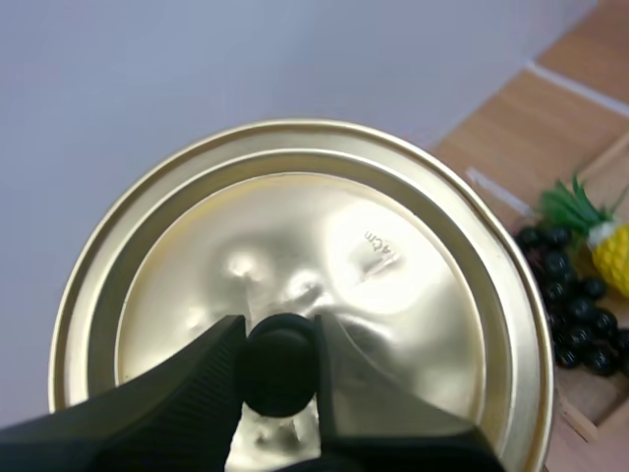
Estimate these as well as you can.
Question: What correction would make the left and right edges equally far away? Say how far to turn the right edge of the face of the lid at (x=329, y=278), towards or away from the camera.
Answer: turn it away from the camera by 6°

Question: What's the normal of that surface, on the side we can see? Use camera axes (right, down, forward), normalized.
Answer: (-0.14, -0.12, -0.98)

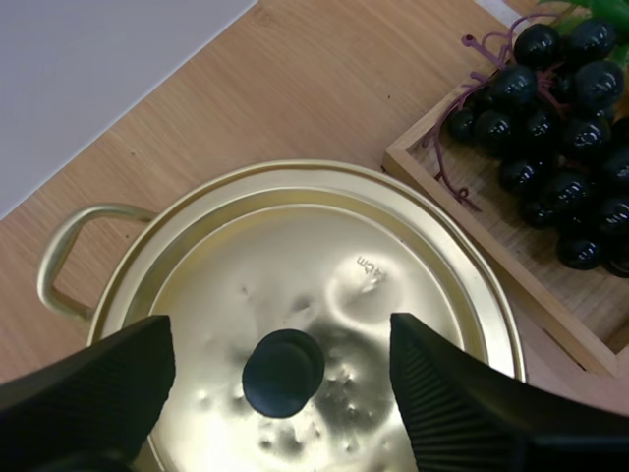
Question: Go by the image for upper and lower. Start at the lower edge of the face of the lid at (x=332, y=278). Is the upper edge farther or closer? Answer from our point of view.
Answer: farther

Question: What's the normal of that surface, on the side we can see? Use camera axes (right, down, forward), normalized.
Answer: (-0.13, -0.25, -0.96)

